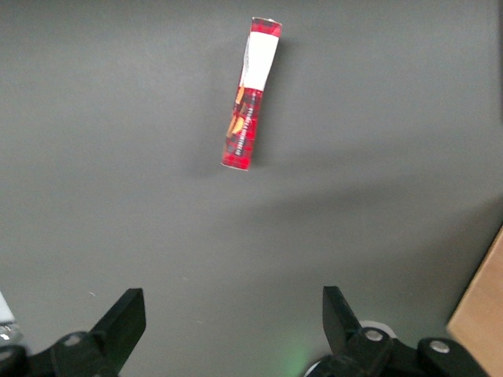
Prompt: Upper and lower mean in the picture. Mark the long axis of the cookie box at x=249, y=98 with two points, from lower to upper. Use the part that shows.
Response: x=233, y=168 and x=267, y=18

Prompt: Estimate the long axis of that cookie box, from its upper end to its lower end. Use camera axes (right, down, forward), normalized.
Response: x=-0.23, y=0.96, z=0.15

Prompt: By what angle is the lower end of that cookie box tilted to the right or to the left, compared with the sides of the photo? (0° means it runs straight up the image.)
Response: 13 degrees left

